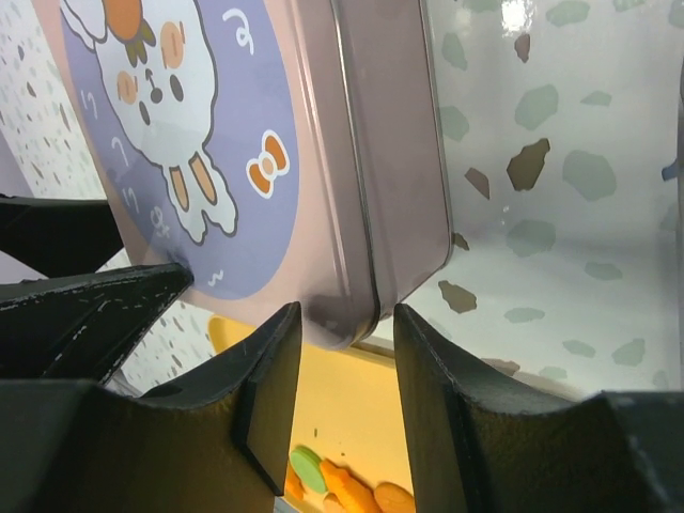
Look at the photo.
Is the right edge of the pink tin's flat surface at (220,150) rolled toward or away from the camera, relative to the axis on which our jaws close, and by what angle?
toward by 39 deg
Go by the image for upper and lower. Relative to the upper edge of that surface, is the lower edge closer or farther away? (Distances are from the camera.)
farther away
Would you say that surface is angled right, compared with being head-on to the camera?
no
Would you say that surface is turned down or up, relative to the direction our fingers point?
up
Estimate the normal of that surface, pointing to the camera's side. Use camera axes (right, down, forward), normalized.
(-0.65, 0.35, -0.68)
